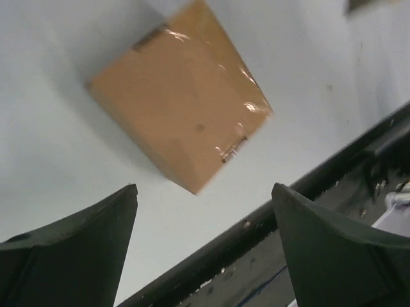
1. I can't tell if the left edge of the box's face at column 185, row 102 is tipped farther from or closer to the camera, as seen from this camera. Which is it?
closer
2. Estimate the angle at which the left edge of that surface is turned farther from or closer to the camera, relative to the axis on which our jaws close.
27° closer
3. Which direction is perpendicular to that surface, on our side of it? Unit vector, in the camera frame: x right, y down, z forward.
(0.45, 0.12, -0.89)
